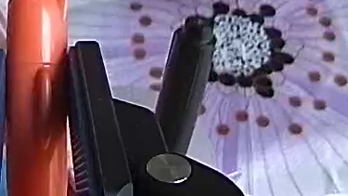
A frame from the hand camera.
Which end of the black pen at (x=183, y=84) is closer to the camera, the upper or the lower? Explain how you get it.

Ends: upper (x=194, y=15); lower (x=171, y=153)
Axis, lower to upper (right, down, forward): (0.13, -0.86, -0.49)
Result: Upper

